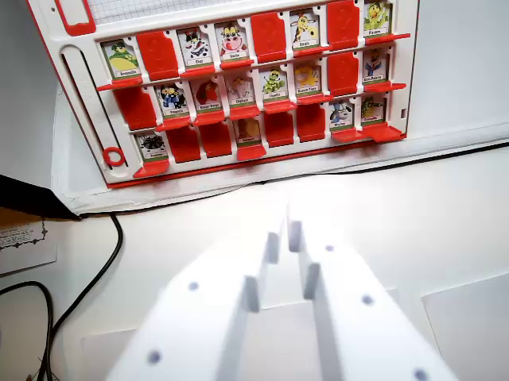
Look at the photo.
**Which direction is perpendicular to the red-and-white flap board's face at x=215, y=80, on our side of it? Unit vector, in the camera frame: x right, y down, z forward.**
[0.08, 0.48, -0.87]

